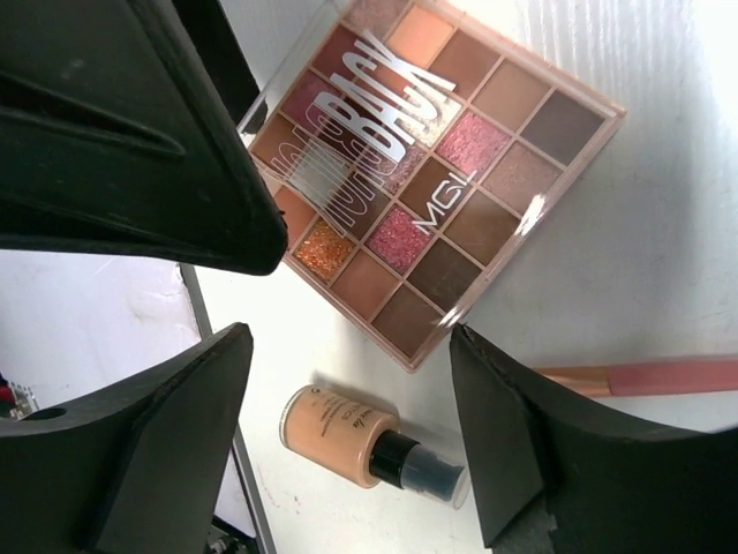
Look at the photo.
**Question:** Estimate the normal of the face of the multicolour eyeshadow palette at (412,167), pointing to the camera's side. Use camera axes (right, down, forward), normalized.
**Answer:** (-0.32, -0.03, -0.95)

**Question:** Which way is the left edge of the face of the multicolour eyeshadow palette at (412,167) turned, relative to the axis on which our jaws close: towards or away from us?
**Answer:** Away from us.

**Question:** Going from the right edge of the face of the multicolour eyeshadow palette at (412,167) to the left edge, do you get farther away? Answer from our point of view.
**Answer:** Yes.

